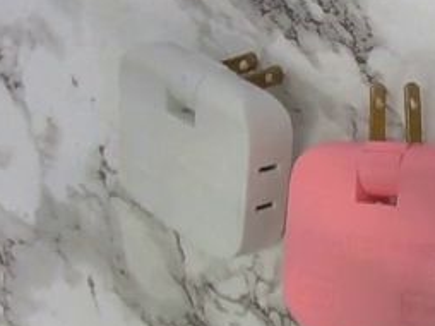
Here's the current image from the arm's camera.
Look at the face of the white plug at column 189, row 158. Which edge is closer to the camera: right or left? Right.
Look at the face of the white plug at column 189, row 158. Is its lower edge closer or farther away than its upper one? Farther away.
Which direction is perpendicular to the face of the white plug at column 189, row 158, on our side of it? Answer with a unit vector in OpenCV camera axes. [-0.81, 0.15, -0.56]
